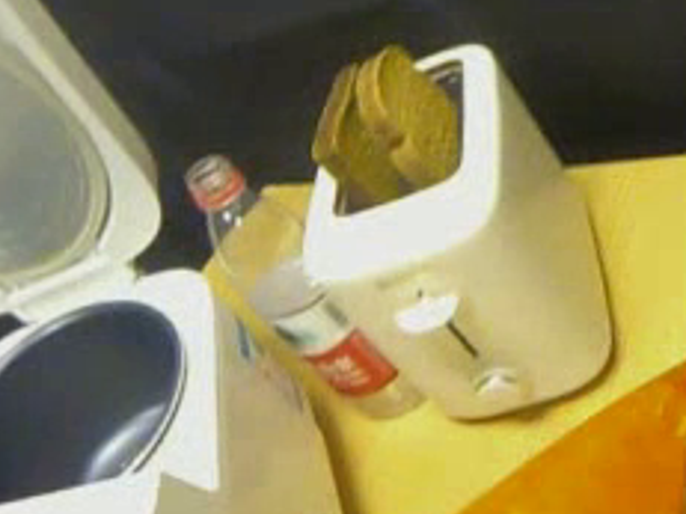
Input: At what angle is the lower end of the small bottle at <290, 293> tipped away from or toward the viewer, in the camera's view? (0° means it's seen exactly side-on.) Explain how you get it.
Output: Ends: lower <394, 419>; upper <196, 161>
Axis, upper to lower (right, down, forward): (0.48, 0.78, 0.40)
Result: away from the viewer by 25°
